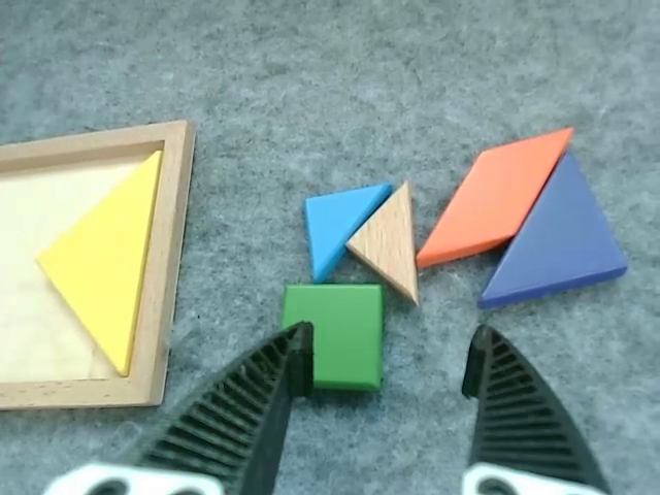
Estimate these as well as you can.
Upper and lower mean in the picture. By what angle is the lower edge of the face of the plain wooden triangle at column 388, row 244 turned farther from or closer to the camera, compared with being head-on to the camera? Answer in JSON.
{"direction": "closer", "degrees": 25}
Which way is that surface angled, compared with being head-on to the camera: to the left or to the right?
left
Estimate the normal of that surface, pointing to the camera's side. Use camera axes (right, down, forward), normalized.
[-0.25, -0.41, -0.88]
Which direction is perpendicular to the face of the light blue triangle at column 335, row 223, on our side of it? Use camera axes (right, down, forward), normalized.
[-0.19, -0.39, -0.90]
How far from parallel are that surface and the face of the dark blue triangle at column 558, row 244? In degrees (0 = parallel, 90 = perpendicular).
3 deg
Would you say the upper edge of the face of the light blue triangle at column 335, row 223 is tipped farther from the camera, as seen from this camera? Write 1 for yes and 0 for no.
1
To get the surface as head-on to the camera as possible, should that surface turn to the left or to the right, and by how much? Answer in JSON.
{"turn": "right", "degrees": 11}
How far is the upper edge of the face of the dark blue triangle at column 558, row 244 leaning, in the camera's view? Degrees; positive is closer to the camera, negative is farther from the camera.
-25
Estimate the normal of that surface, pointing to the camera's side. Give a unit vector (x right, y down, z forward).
[-0.24, -0.40, -0.88]
